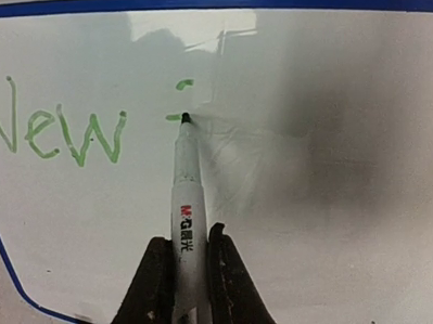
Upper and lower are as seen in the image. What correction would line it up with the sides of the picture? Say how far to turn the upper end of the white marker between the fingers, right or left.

turn it right by 2 degrees

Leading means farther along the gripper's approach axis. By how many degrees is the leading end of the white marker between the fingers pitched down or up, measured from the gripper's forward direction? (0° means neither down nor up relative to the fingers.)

down by 4 degrees

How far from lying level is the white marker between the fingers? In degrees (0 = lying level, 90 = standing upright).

28 degrees

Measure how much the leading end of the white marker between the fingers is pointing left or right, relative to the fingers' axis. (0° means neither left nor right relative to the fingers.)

left by 1 degree

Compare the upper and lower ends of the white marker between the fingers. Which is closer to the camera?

lower

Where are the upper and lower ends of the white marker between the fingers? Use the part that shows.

(185, 113) and (193, 323)

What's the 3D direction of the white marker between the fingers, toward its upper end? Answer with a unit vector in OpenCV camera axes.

[-0.09, -0.61, 0.79]

